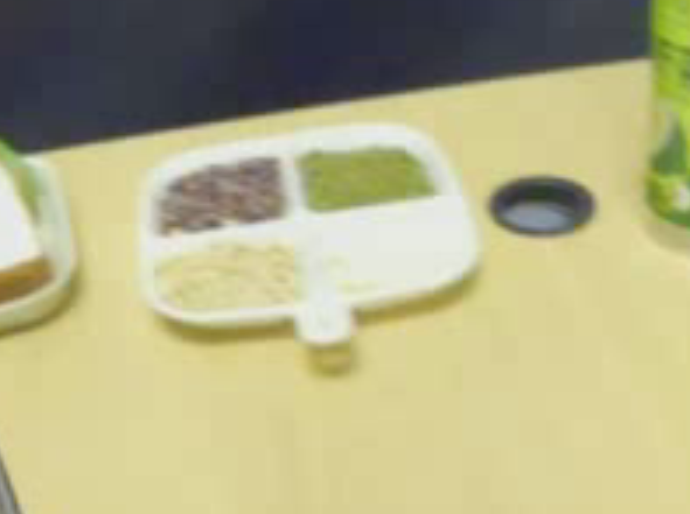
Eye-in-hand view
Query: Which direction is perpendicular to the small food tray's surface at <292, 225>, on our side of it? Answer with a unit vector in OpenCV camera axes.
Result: (-0.10, -0.79, -0.61)
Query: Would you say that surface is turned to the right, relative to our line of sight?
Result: Nope.
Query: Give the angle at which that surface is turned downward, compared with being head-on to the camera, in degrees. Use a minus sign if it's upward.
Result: -54
